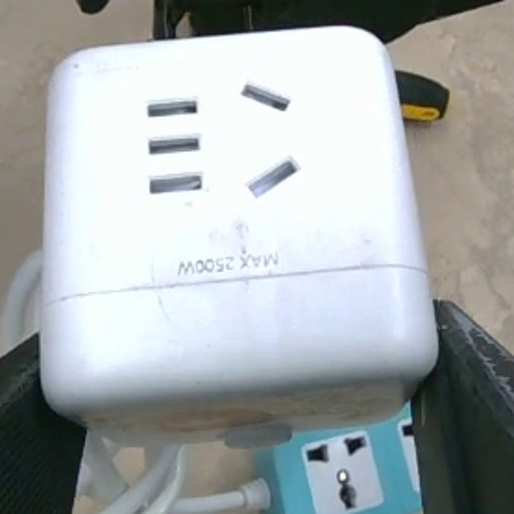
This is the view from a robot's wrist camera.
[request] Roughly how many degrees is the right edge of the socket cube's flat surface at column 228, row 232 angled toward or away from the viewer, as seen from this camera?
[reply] Toward by 3 deg
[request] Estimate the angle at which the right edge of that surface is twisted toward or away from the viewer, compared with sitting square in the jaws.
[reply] Away by 1 deg
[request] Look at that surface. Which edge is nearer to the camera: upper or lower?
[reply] Lower
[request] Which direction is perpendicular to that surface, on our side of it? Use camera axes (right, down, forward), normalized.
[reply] [-0.02, -0.30, -0.95]
